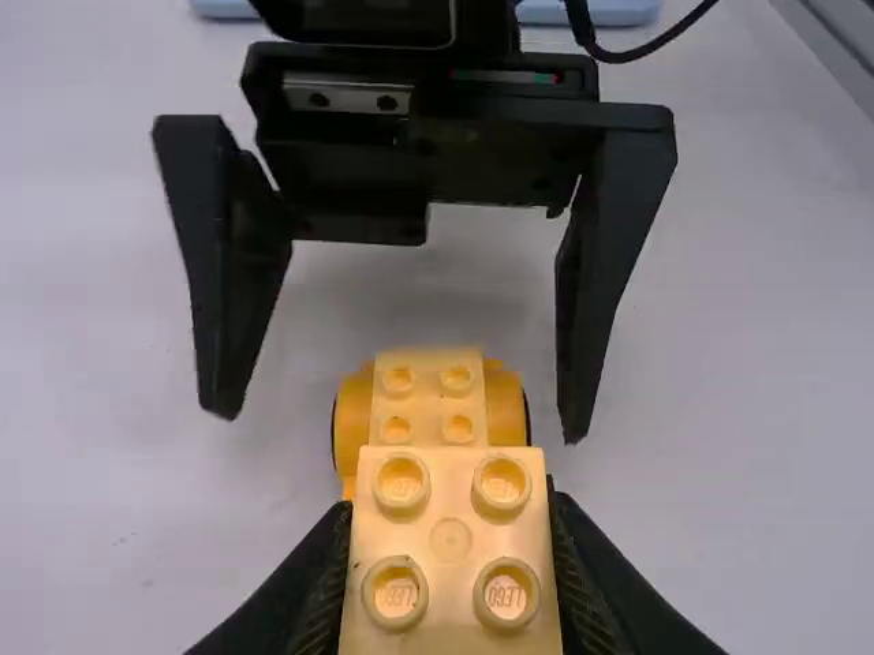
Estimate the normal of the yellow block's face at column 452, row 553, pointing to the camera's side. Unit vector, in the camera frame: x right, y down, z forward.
(-0.02, -0.59, -0.81)
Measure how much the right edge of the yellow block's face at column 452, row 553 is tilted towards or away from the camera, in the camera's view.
0°
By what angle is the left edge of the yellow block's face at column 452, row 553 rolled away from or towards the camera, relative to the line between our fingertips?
0°
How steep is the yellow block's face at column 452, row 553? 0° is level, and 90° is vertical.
4°
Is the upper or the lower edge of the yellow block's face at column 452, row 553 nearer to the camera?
lower
